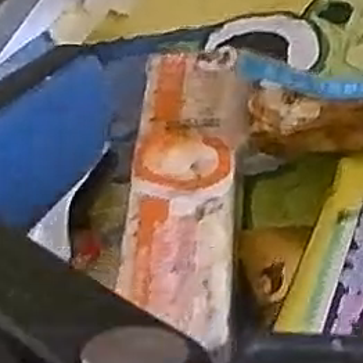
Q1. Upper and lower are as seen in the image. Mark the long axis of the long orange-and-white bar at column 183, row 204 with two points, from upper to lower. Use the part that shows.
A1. column 196, row 54 and column 174, row 352

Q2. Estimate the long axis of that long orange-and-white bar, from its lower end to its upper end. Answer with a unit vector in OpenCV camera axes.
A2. (0.08, -0.79, 0.61)

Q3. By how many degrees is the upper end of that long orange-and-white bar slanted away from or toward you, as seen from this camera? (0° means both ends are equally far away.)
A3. away by 37°

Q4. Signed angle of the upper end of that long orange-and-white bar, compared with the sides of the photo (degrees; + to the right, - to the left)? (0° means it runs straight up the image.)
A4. 4

